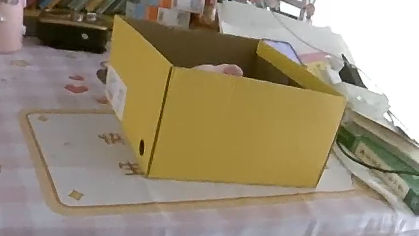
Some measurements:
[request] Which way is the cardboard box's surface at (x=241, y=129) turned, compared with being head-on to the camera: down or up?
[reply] Down.
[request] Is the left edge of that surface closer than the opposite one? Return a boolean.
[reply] True
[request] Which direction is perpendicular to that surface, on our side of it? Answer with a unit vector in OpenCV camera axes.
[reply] (0.40, 0.45, -0.80)
